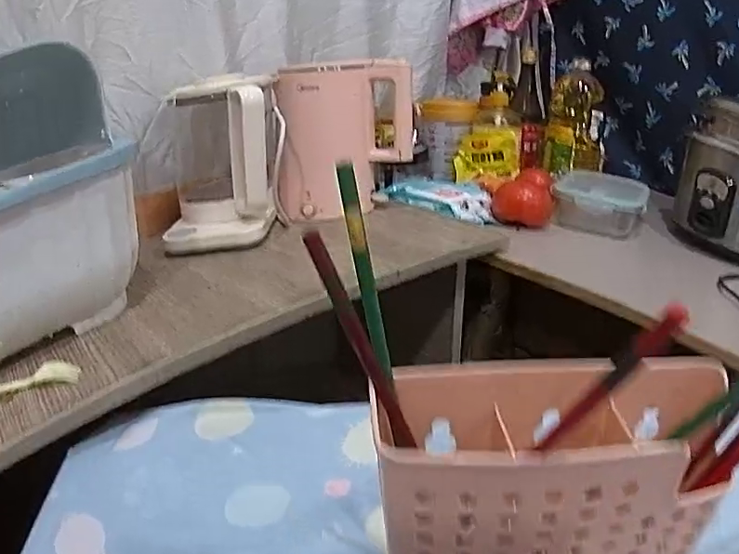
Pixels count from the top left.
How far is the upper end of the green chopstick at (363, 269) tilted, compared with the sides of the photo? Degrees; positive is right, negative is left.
-11
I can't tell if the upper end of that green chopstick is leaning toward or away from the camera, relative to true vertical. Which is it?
away from the camera
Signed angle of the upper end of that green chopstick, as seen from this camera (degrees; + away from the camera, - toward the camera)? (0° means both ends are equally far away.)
-6
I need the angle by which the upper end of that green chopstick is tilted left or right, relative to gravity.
9 degrees left
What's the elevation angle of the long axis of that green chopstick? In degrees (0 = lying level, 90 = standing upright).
70 degrees
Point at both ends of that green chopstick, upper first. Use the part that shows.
(342, 161) and (386, 378)
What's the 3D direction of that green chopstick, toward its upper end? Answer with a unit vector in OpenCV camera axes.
(-0.20, -0.97, -0.12)
